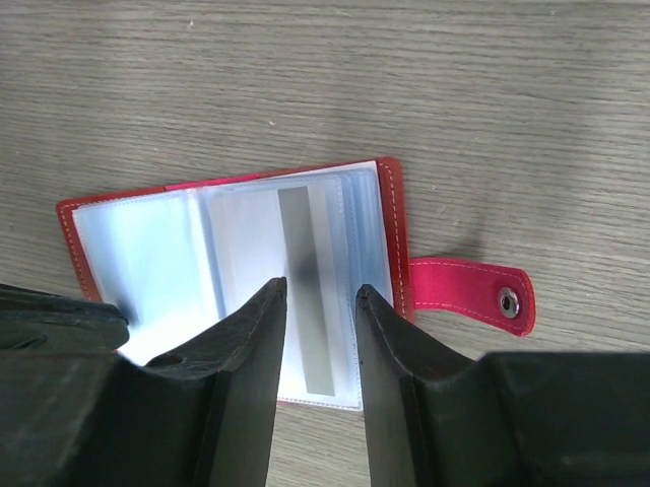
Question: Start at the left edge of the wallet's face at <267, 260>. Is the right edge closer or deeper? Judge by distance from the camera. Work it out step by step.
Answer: Normal (right, down, forward): (-0.30, 0.15, -0.94)
Result: Closer.

